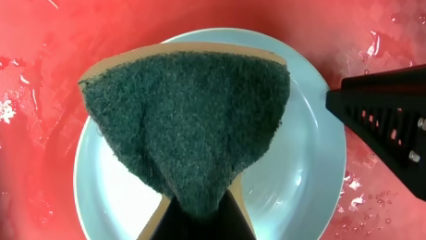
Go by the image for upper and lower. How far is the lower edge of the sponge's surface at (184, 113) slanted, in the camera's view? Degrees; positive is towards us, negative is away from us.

-6

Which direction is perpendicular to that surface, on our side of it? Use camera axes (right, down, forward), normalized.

(0.06, 0.12, -0.99)

